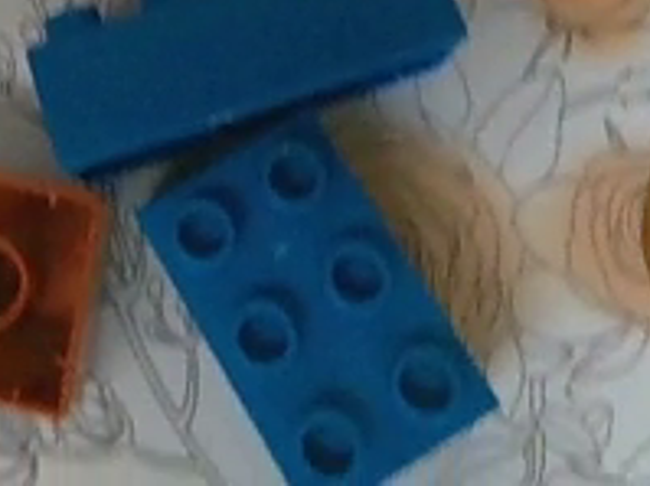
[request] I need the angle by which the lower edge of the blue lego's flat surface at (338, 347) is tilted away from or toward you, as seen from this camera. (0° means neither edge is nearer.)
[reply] away by 3 degrees
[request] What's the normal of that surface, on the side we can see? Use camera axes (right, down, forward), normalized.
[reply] x=0.02, y=-0.01, z=-1.00
